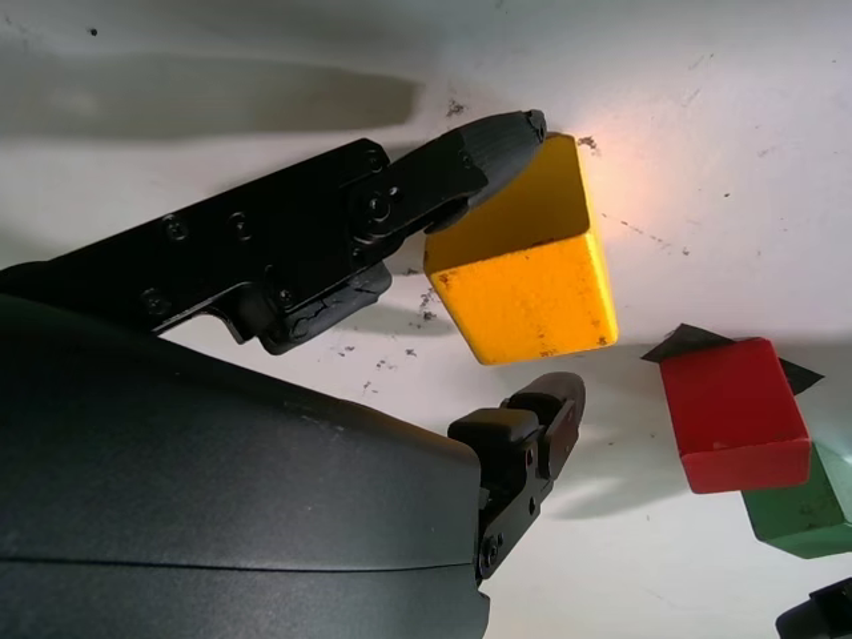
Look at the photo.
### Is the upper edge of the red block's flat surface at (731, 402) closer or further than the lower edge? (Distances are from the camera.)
Further

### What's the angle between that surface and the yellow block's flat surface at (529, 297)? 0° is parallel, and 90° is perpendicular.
87°

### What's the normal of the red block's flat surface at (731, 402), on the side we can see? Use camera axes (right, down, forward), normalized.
x=-0.48, y=-0.59, z=-0.65

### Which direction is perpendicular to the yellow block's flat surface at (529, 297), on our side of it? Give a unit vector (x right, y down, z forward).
x=-0.10, y=0.74, z=-0.66

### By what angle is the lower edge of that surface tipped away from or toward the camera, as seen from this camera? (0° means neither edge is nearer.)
45° away

